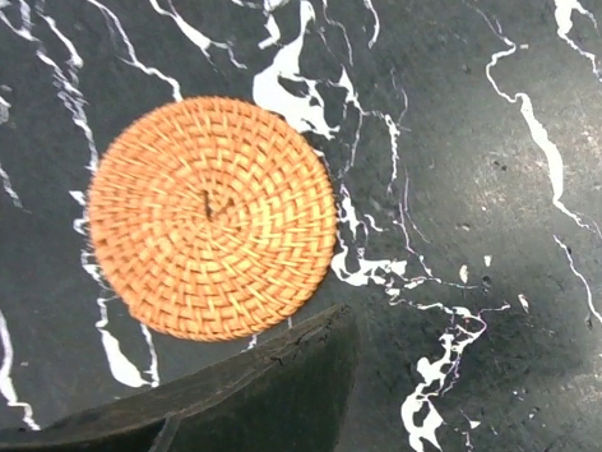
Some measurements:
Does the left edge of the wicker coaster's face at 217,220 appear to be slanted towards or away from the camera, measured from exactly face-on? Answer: Away.
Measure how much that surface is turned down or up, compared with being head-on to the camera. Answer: 4° up.
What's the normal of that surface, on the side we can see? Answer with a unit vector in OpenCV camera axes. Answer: [-0.33, -0.06, -0.94]
